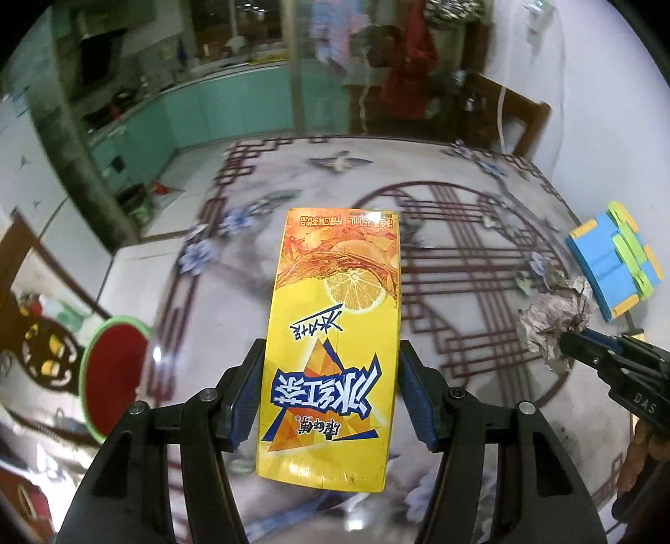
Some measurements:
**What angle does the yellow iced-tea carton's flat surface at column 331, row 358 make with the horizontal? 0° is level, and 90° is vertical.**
14 deg.

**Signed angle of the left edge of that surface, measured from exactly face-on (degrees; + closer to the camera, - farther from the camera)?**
-6

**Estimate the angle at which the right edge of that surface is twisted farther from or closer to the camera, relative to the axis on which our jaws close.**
Closer by 7 deg.

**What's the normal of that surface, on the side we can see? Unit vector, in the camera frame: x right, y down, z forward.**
[-0.09, -0.40, -0.91]

